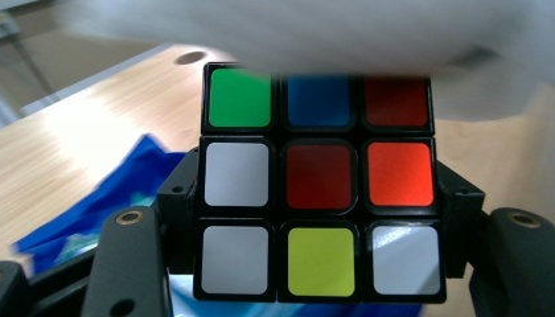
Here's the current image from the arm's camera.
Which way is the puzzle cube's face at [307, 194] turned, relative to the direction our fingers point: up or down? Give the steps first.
Normal (right, down, forward): [-0.05, -0.08, -1.00]
Fingers: [-0.01, -0.32, 0.95]
Result: Up
